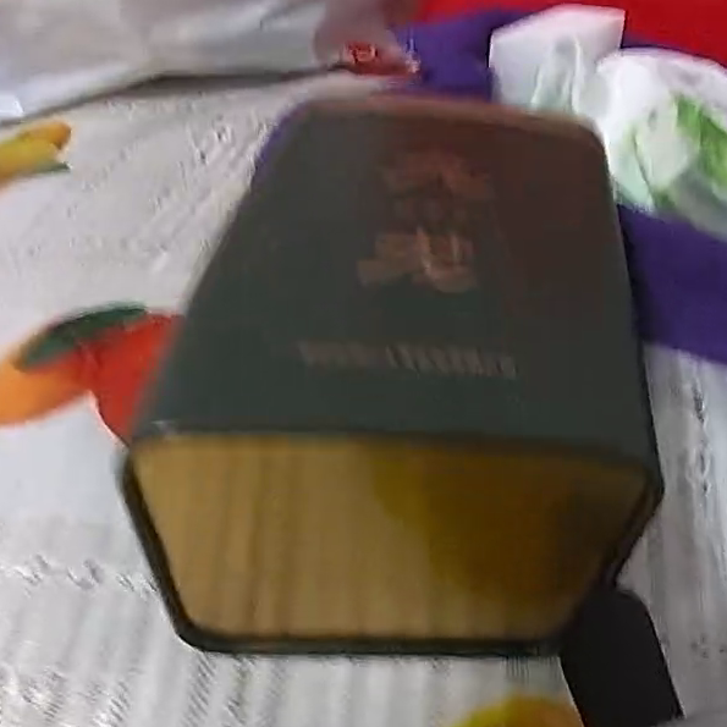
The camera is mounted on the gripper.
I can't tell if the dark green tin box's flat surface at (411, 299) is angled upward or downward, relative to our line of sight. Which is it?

Upward.

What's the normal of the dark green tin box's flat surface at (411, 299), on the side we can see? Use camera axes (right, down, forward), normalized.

[0.02, -0.74, -0.67]

